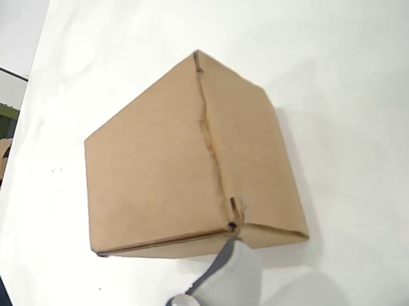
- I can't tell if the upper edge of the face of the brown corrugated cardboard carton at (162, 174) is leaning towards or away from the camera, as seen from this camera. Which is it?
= Away.
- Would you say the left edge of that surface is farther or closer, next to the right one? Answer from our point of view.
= Farther.
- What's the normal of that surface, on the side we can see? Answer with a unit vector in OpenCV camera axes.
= (-0.50, -0.29, -0.82)
